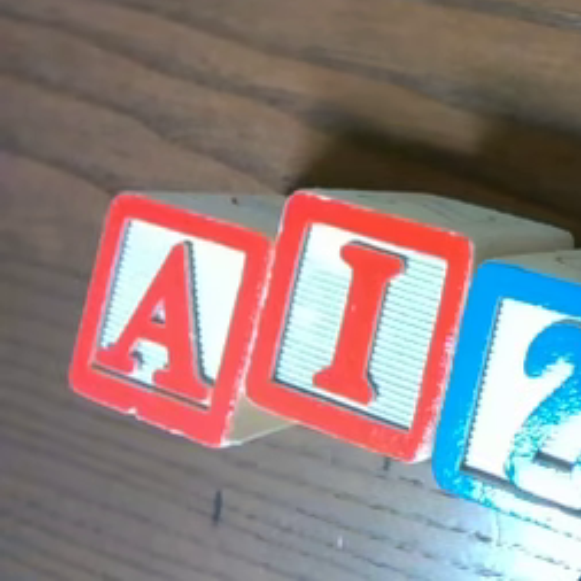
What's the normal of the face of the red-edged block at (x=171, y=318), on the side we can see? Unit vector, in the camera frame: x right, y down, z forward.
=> [-0.69, 0.02, -0.73]
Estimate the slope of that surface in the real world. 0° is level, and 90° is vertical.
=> 2 deg
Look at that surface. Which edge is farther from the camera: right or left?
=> The left edge
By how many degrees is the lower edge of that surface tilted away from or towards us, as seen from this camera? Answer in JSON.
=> {"direction": "away", "degrees": 3}
